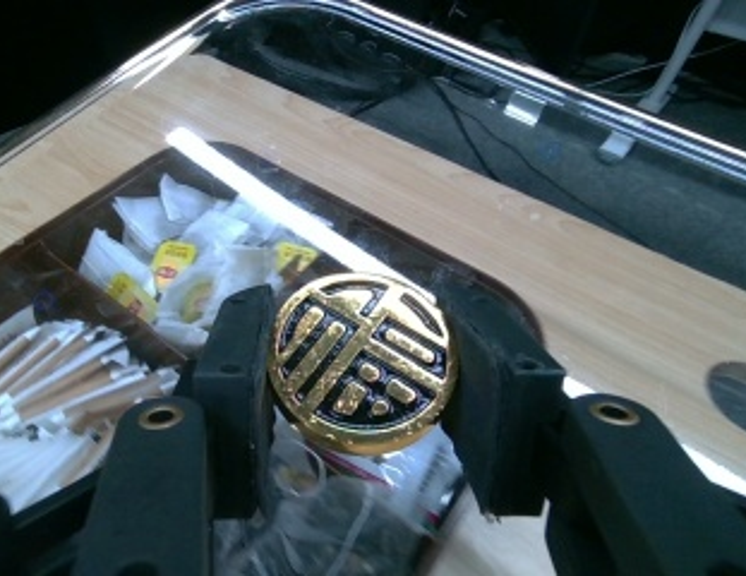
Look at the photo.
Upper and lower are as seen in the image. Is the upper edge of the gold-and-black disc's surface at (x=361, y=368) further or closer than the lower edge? further
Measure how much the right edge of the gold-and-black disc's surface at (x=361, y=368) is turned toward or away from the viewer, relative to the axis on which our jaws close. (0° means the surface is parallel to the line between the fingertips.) 4 deg toward
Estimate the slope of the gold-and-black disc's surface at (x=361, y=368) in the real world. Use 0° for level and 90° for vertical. 9 deg
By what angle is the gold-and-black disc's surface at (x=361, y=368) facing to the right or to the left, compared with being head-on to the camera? 2 deg right
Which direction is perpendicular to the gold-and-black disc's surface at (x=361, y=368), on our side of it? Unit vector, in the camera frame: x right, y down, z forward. x=0.05, y=-0.52, z=-0.85
